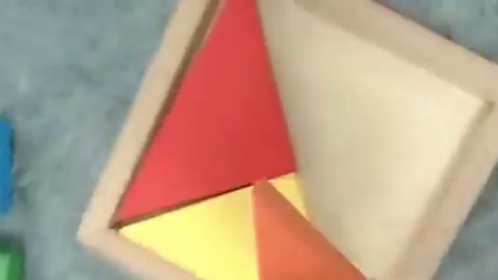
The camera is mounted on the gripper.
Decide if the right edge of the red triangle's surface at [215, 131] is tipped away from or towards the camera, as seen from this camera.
towards
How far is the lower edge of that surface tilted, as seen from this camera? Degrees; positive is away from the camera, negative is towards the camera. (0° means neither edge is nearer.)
-10
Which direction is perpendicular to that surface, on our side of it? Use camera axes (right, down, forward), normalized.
(-0.26, -0.15, -0.95)
